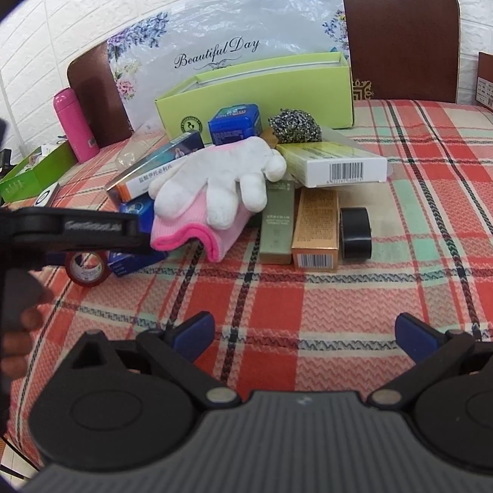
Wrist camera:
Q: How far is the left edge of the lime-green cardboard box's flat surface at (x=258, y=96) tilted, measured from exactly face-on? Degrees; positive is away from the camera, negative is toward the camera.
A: 12
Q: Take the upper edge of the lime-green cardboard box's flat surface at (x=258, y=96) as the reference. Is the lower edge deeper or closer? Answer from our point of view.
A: Deeper.
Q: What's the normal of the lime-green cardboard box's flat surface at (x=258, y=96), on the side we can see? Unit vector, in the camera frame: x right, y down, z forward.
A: (-0.19, 0.75, -0.63)
